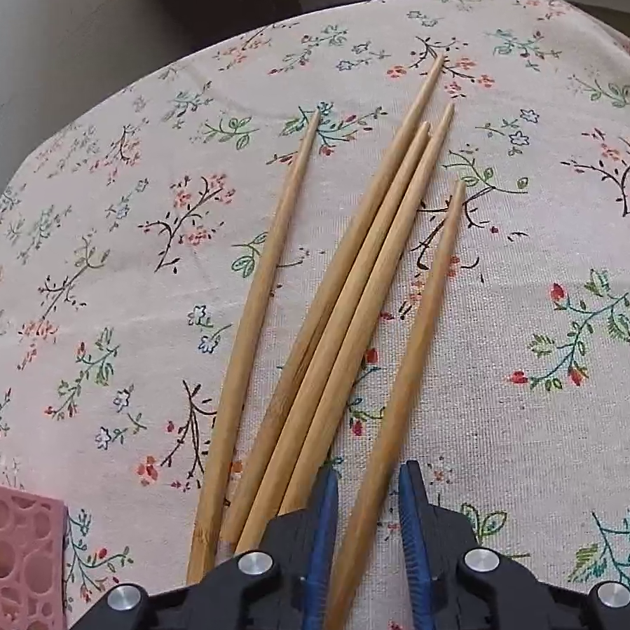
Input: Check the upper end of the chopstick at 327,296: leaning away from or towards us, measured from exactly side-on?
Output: Away.
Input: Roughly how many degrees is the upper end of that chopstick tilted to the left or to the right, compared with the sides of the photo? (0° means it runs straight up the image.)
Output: Right by 24°.
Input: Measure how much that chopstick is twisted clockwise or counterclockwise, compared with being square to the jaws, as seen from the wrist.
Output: CW by 23°.
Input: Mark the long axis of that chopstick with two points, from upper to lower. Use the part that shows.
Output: 445,57 and 225,545
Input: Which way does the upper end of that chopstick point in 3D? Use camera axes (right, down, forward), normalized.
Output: x=0.38, y=-0.87, z=0.31
